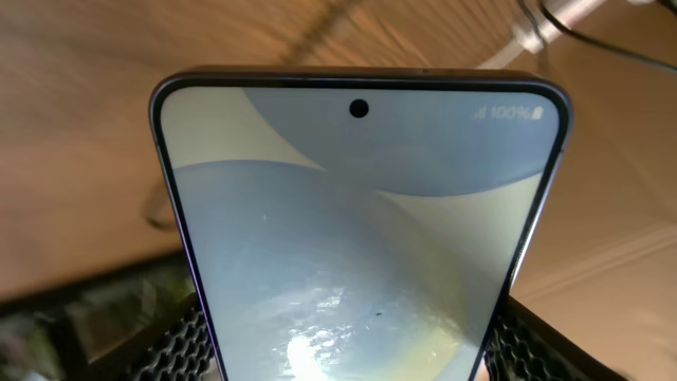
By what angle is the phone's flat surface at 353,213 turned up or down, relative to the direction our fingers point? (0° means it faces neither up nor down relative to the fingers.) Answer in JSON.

{"direction": "down", "degrees": 3}

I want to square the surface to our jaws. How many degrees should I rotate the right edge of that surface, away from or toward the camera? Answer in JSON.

{"turn": "none", "degrees": 0}

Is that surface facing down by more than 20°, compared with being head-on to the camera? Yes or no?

Yes

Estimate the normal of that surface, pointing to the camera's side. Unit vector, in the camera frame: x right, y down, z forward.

x=-0.01, y=0.48, z=-0.87

